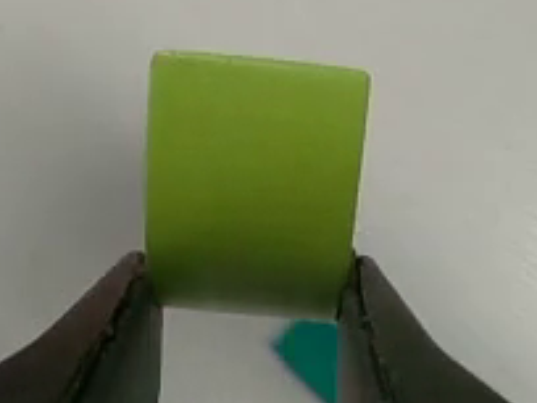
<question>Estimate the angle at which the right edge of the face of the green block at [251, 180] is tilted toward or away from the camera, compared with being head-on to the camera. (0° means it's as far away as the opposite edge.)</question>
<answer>3 degrees toward.</answer>
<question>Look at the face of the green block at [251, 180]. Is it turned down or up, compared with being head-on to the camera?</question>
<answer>Down.</answer>
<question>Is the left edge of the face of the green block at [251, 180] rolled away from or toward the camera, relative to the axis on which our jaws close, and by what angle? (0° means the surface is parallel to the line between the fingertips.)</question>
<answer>0 degrees.</answer>
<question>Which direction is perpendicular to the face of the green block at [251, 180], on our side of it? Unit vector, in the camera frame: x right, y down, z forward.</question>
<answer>x=-0.03, y=0.33, z=-0.94</answer>
